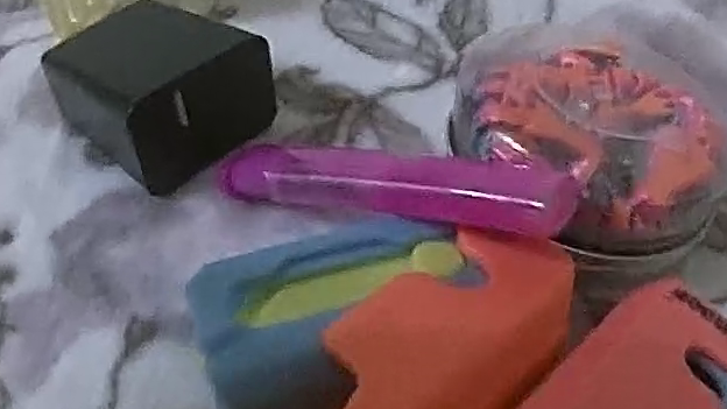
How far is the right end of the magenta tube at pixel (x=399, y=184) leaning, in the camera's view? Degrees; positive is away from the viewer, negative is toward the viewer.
-30
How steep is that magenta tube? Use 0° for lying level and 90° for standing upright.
19 degrees.
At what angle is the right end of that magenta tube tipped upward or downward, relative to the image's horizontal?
Down by 7 degrees.
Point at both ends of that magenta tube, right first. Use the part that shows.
(x=577, y=212) and (x=219, y=169)
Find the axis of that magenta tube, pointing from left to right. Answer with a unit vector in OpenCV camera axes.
x=0.85, y=0.11, z=-0.51
